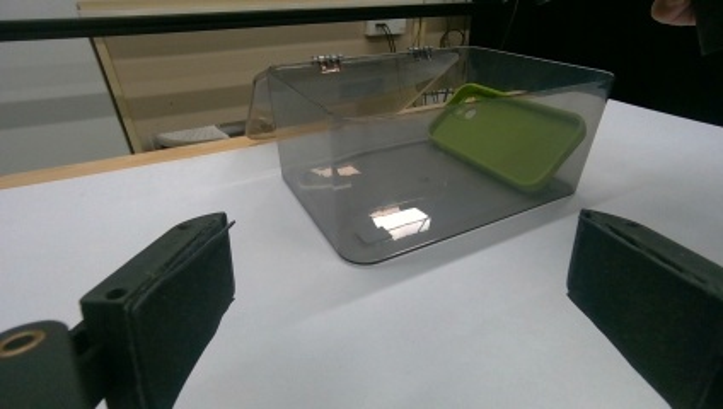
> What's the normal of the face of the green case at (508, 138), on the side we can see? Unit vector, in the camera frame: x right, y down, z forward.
[0.46, 0.46, -0.76]
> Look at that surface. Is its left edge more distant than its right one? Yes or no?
No
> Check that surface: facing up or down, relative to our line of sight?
Down
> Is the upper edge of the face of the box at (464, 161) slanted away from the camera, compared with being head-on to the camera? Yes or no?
No
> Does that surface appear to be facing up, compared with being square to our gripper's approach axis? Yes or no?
No
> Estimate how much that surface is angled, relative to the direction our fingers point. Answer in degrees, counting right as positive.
28
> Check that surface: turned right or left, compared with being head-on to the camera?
Right
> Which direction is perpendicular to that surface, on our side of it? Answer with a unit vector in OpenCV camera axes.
[0.45, 0.46, -0.76]
